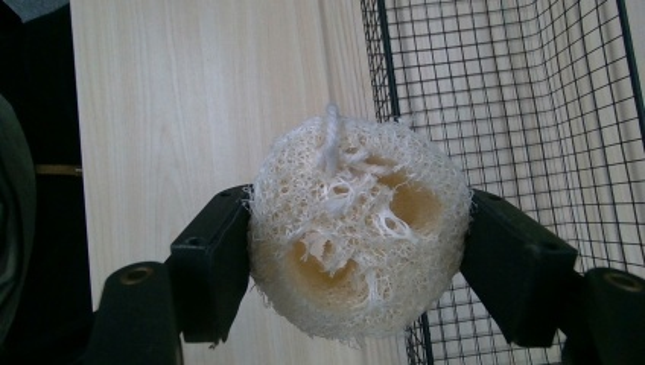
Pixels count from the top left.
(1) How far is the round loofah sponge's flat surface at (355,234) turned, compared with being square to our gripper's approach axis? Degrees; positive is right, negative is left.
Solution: 1
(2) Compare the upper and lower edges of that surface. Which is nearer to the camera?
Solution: The upper edge.
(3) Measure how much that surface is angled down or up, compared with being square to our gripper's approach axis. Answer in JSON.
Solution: {"direction": "up", "degrees": 8}
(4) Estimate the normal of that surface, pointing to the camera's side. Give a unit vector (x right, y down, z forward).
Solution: (0.03, 0.17, -0.99)
